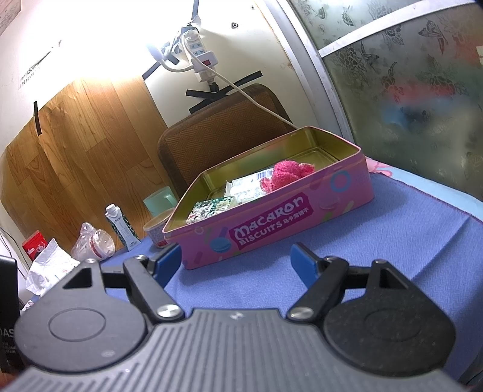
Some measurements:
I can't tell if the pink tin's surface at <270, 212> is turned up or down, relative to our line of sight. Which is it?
down
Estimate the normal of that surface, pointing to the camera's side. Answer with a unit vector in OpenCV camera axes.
[-0.02, 0.42, -0.91]
